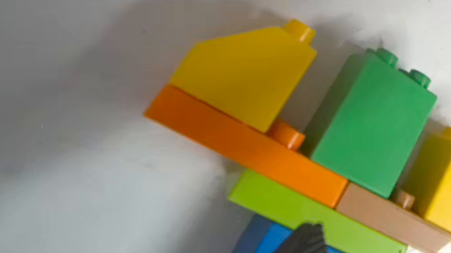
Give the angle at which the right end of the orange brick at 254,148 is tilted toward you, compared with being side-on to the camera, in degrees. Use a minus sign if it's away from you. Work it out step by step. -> Ends: right 342,195; left 155,97
Axis, left to right (right, down, forward): [0.85, 0.52, 0.07]
Result: -8
